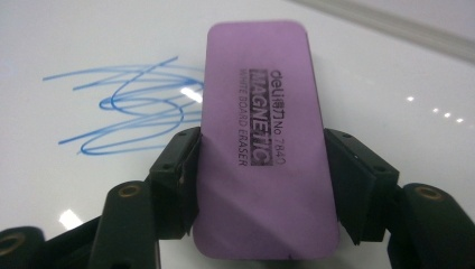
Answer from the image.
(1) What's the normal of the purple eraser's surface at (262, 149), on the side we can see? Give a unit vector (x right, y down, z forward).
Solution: [-0.05, -0.33, -0.94]
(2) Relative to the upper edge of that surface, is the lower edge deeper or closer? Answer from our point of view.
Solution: Closer
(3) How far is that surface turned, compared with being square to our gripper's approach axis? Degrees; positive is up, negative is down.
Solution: 37
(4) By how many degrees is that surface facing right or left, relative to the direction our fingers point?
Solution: 5° left
